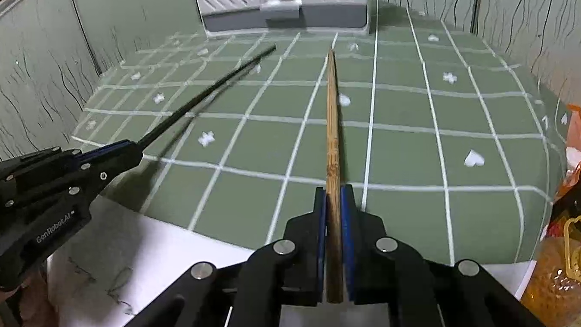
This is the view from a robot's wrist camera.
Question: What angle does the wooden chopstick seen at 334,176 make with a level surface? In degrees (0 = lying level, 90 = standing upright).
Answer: 5 degrees

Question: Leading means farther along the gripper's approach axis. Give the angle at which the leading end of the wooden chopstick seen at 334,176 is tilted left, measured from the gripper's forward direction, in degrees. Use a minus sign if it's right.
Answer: 0

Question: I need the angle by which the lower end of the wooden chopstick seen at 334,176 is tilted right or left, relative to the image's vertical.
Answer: right by 1 degree

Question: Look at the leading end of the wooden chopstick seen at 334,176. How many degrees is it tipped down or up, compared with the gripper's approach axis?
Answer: up by 24 degrees

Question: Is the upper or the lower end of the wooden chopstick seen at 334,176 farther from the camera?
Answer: the upper end

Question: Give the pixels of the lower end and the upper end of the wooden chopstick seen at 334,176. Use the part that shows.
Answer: 335,303 and 332,48

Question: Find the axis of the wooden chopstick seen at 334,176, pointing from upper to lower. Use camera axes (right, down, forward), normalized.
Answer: (-0.11, 0.72, -0.69)

